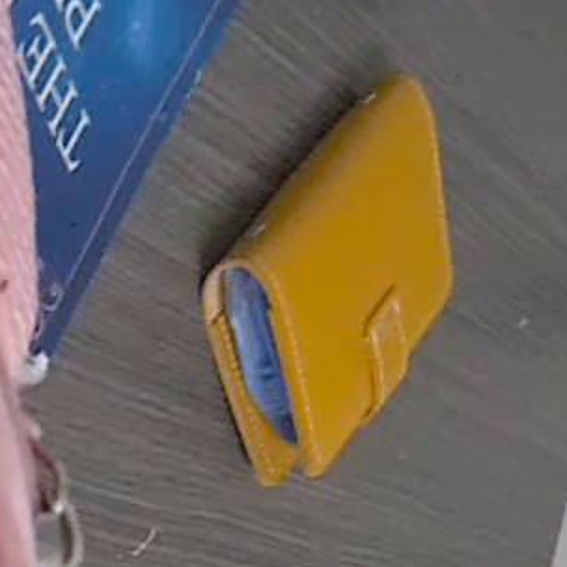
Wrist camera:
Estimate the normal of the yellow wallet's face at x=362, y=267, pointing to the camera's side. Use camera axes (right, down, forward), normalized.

x=0.86, y=-0.08, z=-0.50

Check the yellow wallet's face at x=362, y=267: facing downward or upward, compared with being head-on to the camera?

Up.

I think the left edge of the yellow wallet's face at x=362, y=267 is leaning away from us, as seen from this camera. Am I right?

No.

